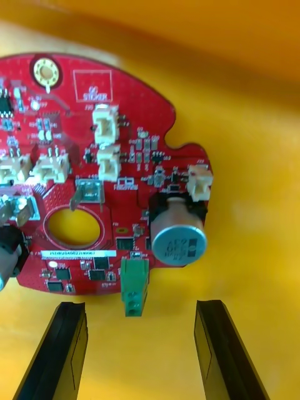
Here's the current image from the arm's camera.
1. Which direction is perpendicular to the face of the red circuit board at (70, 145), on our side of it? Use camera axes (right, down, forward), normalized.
x=0.02, y=0.54, z=-0.84
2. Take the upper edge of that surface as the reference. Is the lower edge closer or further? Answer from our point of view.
Further
